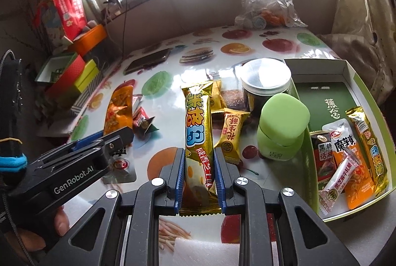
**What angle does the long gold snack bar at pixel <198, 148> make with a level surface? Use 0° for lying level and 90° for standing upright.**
8°.

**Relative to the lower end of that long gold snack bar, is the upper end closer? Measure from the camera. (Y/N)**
N

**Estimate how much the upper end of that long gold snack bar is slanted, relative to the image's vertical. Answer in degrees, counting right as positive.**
-1

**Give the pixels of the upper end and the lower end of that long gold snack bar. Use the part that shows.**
<197, 81> and <199, 215>

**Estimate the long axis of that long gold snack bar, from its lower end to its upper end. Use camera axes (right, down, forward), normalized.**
[-0.01, -0.90, 0.44]

